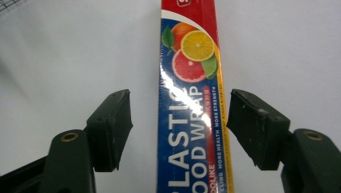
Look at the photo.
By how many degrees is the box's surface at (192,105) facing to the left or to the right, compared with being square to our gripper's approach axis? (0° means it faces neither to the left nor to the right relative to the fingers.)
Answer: To the left by 4°
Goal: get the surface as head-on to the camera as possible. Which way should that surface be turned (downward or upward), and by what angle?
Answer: Turn it downward by 17°
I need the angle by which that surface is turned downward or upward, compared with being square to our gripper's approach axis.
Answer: Upward by 38°
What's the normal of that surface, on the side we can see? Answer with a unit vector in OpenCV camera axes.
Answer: [-0.05, -0.34, -0.94]
